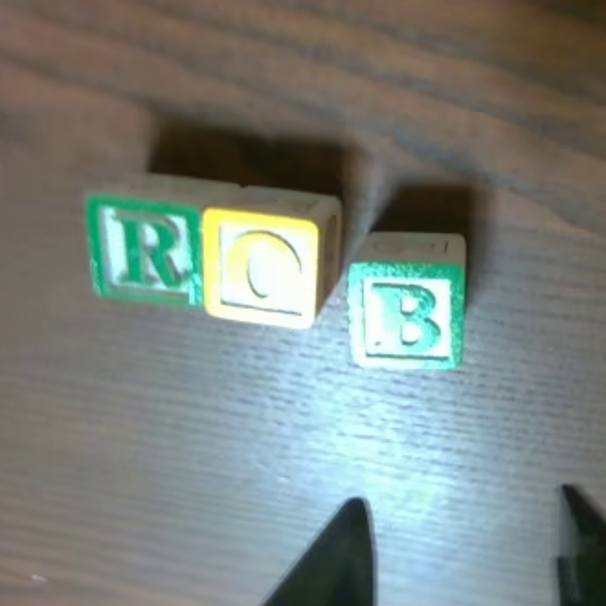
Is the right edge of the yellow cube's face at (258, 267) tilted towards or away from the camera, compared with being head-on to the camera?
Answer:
towards
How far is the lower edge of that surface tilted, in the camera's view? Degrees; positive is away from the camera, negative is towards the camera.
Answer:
18
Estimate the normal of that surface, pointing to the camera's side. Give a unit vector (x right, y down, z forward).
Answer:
x=-0.26, y=0.35, z=-0.90
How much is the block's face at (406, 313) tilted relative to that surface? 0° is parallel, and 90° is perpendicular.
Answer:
1 deg
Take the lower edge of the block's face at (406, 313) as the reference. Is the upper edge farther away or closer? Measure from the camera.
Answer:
closer
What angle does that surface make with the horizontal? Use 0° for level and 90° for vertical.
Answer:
0 deg
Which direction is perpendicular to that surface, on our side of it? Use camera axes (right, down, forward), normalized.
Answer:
x=-0.26, y=0.36, z=-0.90
